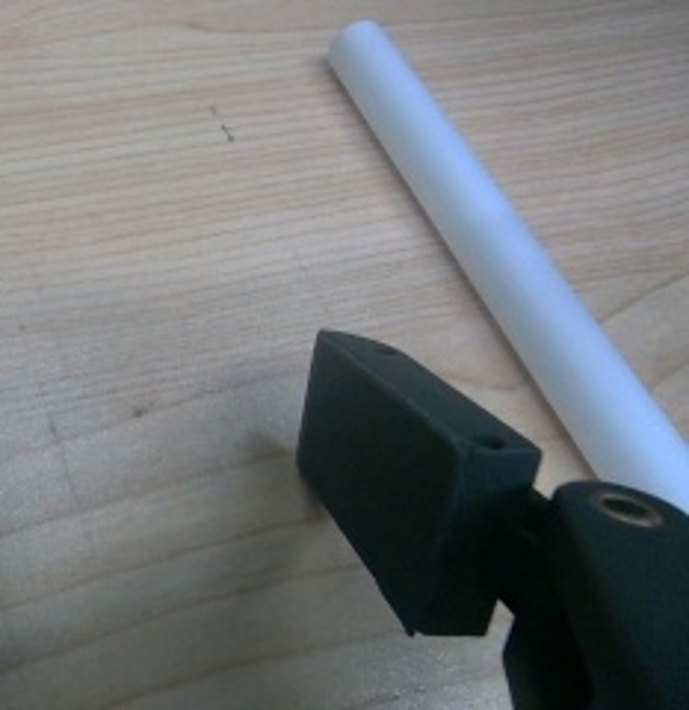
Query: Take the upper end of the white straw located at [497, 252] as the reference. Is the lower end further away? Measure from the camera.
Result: No.
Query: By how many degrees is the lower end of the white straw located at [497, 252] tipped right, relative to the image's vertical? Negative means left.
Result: 34
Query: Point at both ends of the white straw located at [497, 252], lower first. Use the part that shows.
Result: [673, 513] and [346, 28]
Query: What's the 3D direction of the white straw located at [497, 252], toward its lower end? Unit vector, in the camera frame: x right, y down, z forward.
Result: (0.39, 0.86, -0.32)
